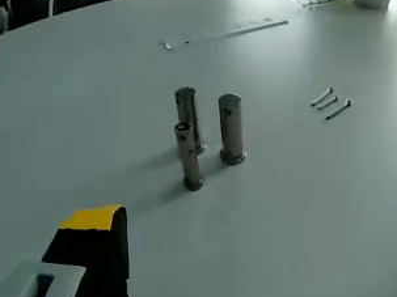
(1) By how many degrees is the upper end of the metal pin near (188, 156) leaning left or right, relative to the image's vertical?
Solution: left by 11°
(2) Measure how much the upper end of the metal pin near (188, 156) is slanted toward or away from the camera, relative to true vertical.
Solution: away by 3°
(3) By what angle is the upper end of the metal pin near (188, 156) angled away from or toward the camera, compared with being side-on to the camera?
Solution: toward by 42°
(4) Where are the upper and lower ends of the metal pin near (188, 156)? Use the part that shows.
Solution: (182, 123) and (195, 190)
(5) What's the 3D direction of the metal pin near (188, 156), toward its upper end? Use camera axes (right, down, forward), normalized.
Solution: [-0.11, -0.76, -0.64]
